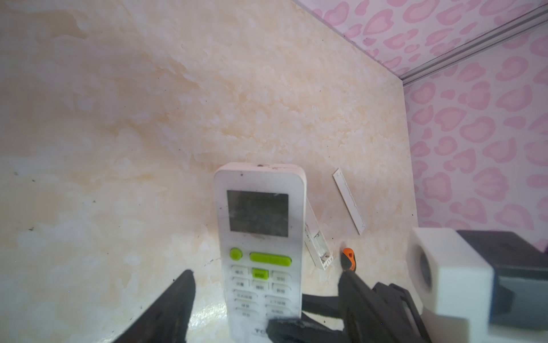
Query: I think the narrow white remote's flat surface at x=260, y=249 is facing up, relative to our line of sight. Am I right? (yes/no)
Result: No
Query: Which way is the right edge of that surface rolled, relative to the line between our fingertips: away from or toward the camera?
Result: Toward the camera
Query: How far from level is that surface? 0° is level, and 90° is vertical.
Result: 51 deg
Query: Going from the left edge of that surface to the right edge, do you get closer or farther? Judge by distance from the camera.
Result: Closer
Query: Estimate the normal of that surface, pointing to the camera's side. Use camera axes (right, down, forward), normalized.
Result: x=-0.12, y=0.38, z=-0.92
